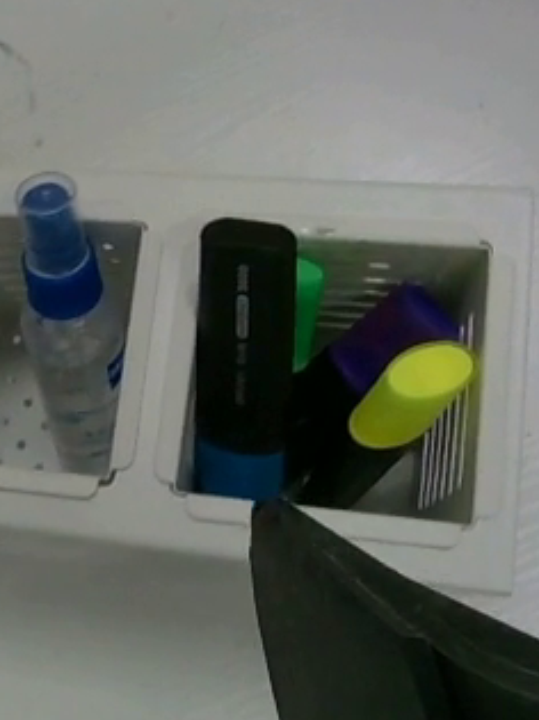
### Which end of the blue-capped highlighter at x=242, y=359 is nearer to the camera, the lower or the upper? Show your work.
Ends: upper x=245, y=218; lower x=239, y=498
Axis, lower to upper (right, down, forward): (0.03, -0.76, -0.65)
Result: Upper.

